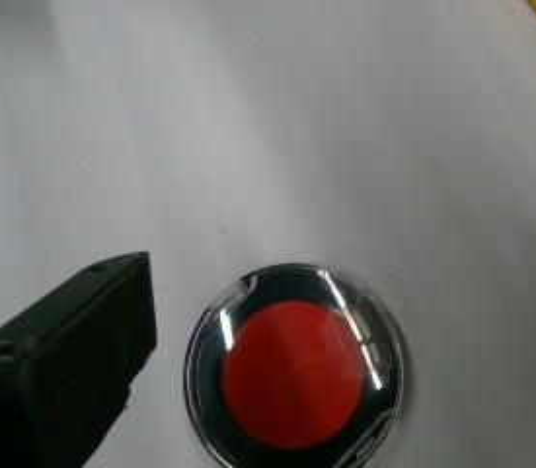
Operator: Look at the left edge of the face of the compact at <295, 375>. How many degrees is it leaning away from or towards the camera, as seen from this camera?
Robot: away by 3 degrees
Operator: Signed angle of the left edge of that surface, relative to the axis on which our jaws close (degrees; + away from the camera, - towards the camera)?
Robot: 0
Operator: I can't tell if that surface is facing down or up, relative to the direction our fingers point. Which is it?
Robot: up
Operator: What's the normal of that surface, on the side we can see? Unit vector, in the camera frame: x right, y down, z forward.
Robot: (-0.11, -0.32, -0.94)
